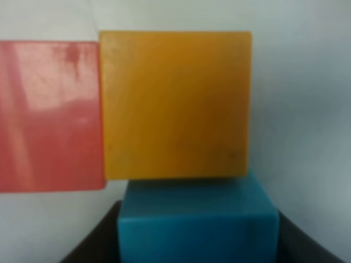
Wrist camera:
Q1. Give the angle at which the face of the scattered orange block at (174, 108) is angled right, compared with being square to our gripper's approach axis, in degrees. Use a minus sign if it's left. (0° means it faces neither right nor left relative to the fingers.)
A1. 4

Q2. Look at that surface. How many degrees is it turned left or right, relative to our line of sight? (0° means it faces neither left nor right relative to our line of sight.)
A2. 6° right

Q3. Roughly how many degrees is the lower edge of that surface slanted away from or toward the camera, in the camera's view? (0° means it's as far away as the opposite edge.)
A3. 7° away

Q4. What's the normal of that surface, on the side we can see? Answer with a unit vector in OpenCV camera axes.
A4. (0.11, 0.18, -0.98)

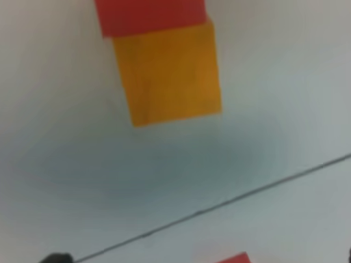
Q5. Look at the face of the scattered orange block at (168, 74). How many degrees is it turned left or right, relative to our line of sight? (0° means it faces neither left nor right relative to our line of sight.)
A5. 3° right

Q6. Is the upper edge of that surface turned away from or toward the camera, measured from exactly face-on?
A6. Toward

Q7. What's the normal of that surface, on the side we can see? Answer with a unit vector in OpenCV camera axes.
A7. (0.06, 0.53, -0.84)

